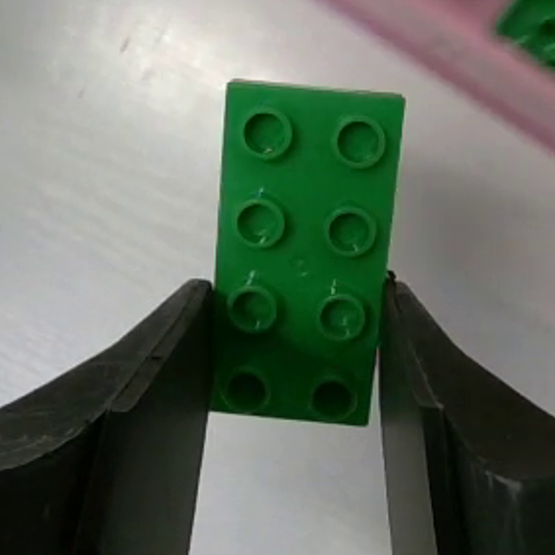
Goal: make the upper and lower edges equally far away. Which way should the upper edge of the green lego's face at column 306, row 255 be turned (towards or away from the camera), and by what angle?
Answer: Turn it away from the camera by 9 degrees.
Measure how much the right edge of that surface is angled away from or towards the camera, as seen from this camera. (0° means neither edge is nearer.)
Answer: Towards by 4 degrees.
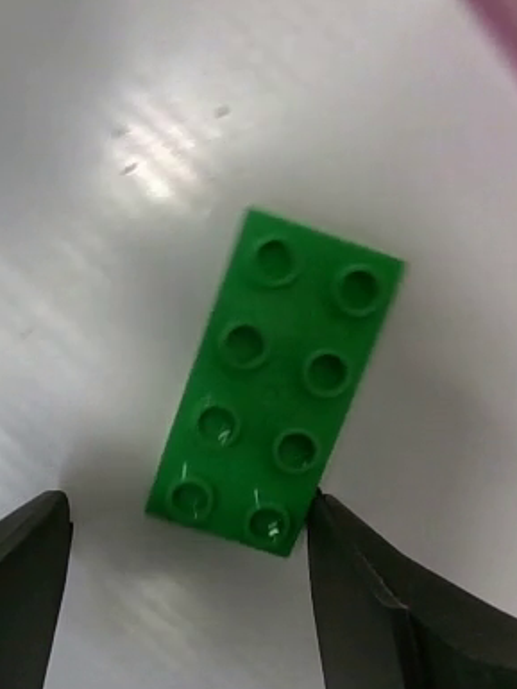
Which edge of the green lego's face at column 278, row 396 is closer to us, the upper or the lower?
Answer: Upper.
